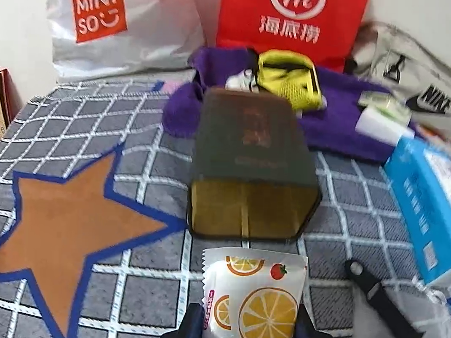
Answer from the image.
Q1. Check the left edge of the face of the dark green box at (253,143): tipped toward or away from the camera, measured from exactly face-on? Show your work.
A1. Normal (right, down, forward): x=0.08, y=-0.73, z=-0.68
Result: Toward the camera.

